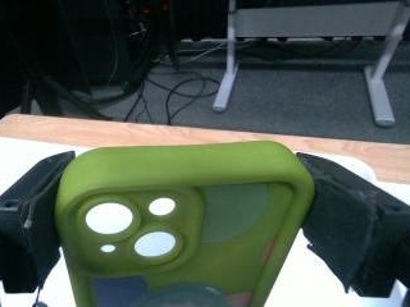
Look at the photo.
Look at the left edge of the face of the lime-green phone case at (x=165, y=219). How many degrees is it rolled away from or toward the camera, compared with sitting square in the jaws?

Toward by 7 degrees

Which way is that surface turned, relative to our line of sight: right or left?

Right

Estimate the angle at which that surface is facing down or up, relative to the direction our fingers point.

Down by 12 degrees

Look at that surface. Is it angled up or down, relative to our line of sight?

Down

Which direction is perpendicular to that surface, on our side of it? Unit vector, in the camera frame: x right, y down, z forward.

x=0.27, y=0.50, z=-0.82

